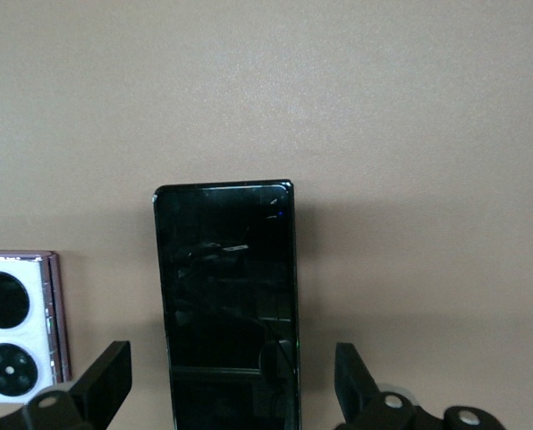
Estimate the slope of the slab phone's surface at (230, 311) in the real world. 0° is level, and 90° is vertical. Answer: 1°
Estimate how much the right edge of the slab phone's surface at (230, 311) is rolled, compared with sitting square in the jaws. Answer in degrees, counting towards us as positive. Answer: 5
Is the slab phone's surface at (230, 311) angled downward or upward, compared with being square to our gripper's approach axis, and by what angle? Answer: 4° downward
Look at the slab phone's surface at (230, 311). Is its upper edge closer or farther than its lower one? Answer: closer
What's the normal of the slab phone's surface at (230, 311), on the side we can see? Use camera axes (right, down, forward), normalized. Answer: (-0.06, 0.15, -0.99)
